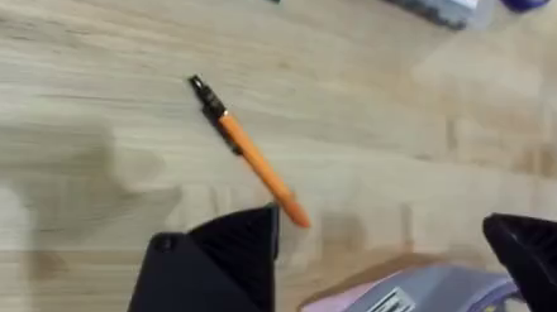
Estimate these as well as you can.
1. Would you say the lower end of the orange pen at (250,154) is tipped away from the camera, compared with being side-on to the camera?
yes
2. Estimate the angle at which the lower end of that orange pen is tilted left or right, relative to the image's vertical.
right by 39°
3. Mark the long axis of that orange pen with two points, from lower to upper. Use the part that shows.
(309,227) and (189,78)
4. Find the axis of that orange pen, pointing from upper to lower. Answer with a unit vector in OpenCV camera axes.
(0.58, 0.74, 0.35)
